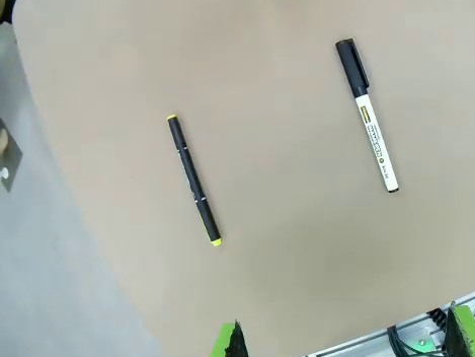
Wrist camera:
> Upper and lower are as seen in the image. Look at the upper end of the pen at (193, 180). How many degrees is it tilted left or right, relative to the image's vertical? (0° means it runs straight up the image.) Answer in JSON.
{"direction": "left", "degrees": 20}
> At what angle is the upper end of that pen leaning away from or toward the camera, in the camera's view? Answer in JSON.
{"direction": "toward", "degrees": 1}
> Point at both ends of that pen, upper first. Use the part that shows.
(171, 115) and (218, 245)
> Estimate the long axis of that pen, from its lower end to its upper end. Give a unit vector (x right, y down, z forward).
x=-0.34, y=-0.94, z=-0.05
